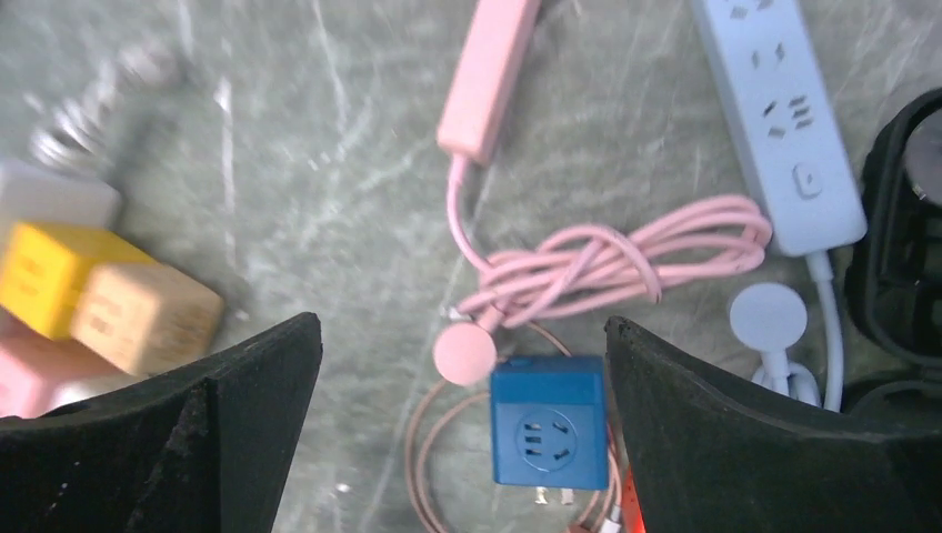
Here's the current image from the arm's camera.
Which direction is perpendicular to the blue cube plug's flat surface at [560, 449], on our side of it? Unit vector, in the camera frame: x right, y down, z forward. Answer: (-0.26, -0.02, -0.97)
